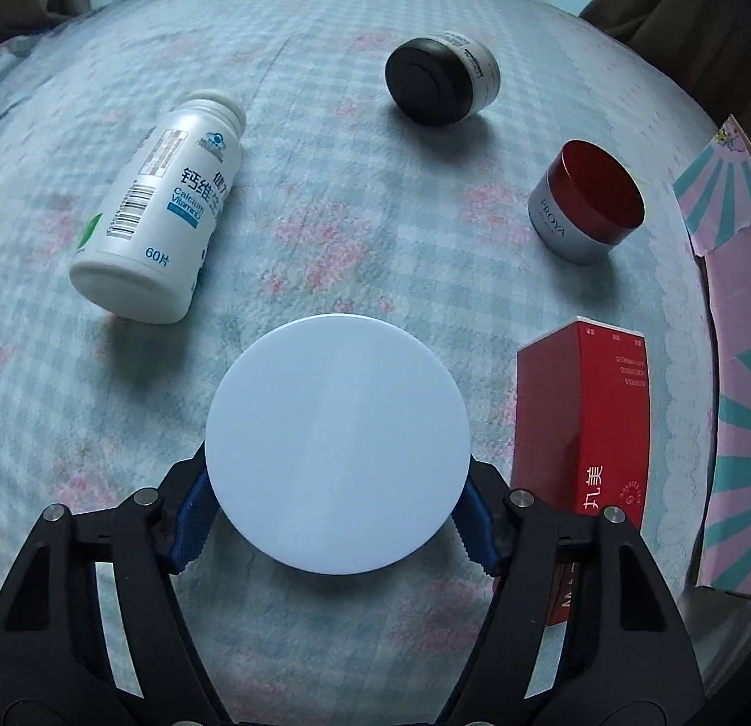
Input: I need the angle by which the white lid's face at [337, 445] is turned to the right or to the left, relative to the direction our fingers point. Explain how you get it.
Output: Normal (right, down, forward): [0.14, -0.22, -0.97]
Fingers: [-0.13, -0.31, 0.94]
Result: 0 degrees.
